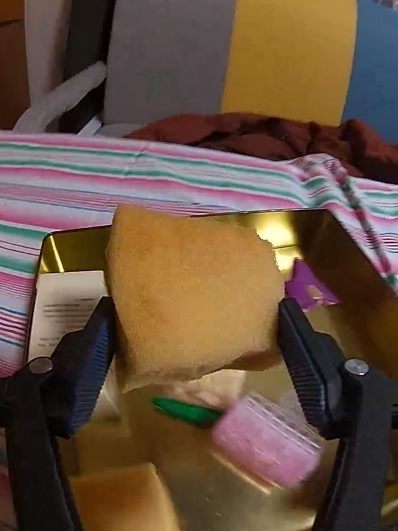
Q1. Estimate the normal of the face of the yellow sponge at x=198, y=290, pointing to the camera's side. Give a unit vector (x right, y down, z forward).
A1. [0.34, -0.48, -0.81]

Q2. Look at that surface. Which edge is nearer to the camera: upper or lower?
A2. The lower edge.

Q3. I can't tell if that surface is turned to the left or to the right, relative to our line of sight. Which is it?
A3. To the right.

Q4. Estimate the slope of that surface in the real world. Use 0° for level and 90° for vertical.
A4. 18°.

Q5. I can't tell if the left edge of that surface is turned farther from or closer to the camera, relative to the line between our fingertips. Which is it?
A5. Closer to the camera.

